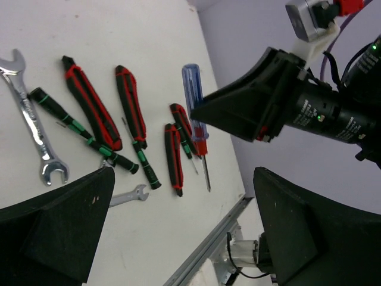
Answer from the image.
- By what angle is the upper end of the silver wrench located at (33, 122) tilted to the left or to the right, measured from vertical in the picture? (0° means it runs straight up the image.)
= Left by 23°
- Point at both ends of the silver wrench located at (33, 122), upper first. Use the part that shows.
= (1, 50) and (60, 184)
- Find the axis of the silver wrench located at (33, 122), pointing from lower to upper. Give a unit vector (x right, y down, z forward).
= x=-0.32, y=-0.94, z=-0.12
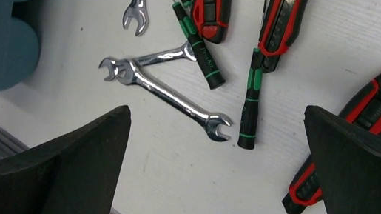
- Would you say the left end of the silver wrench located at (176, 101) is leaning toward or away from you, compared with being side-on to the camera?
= Away
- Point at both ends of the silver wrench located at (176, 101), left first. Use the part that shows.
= (119, 66) and (232, 134)
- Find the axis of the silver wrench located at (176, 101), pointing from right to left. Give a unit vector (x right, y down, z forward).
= x=-0.80, y=-0.49, z=0.35
